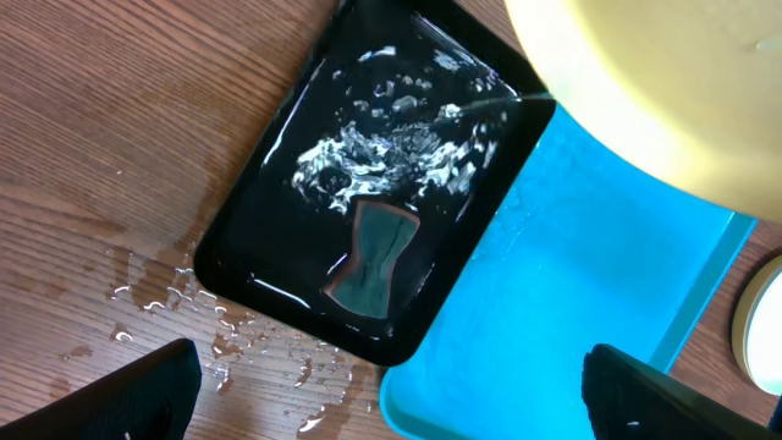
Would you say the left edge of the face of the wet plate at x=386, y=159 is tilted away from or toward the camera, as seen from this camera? Toward.
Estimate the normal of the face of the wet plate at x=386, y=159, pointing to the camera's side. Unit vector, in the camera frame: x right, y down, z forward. (0.23, 0.15, -0.96)
